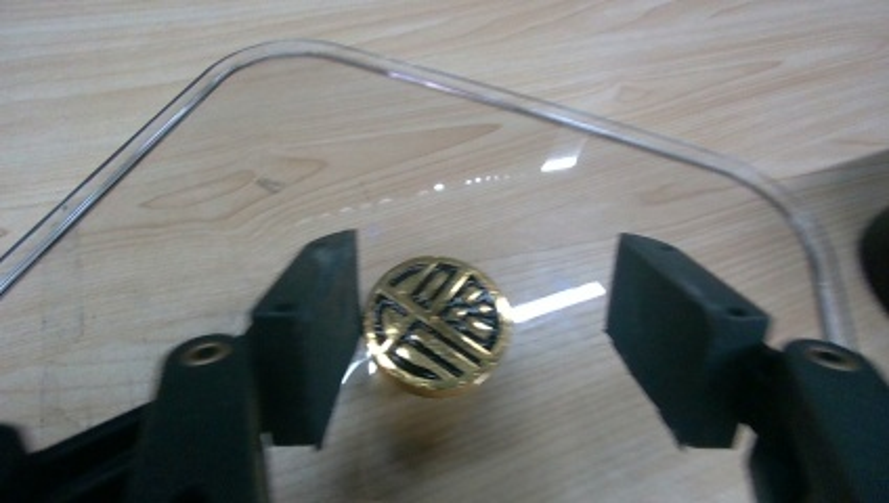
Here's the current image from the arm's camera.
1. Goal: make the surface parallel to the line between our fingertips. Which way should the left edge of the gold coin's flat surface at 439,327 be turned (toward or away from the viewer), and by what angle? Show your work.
Normal (right, down, forward): [0.15, -0.48, -0.86]
Line between the fingertips: [1.00, 0.01, 0.00]
Result: turn it away from the viewer by 8°
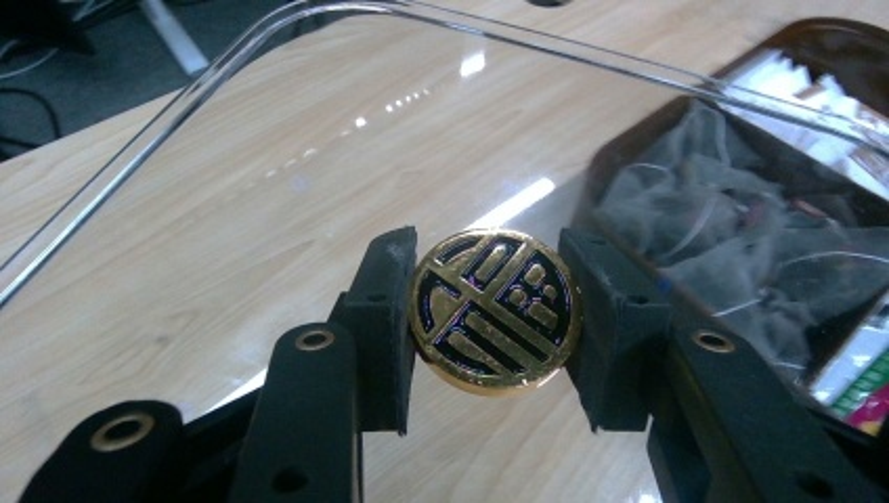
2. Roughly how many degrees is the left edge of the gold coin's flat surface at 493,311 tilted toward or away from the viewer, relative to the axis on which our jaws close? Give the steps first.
Normal (right, down, forward): [-0.08, -0.44, -0.89]
Line between the fingertips: [1.00, 0.01, 0.00]
Result: away by 5°
